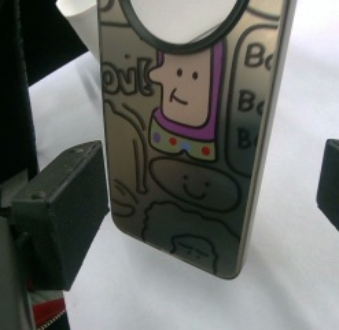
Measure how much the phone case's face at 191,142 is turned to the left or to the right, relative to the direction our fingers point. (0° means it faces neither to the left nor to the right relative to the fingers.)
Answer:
27 deg left
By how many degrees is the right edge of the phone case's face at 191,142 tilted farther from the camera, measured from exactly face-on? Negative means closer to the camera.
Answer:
-27
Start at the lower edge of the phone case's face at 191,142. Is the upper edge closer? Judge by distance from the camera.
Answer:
yes
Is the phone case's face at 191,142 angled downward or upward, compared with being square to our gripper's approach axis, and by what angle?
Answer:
4 deg down
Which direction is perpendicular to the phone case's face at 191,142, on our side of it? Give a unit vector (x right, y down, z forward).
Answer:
[-0.50, 0.32, -0.80]
